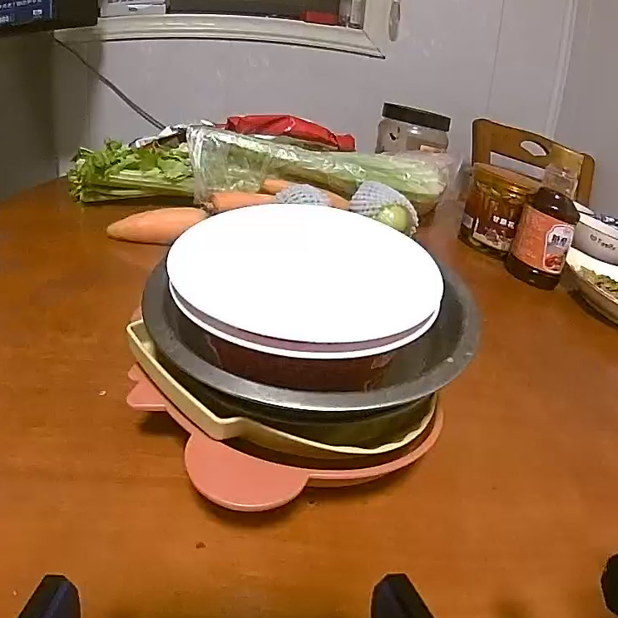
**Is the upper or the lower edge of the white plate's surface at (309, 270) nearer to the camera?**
Lower

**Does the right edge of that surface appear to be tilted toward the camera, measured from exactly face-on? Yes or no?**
No

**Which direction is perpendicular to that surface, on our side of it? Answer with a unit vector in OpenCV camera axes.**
[0.09, -0.81, -0.59]

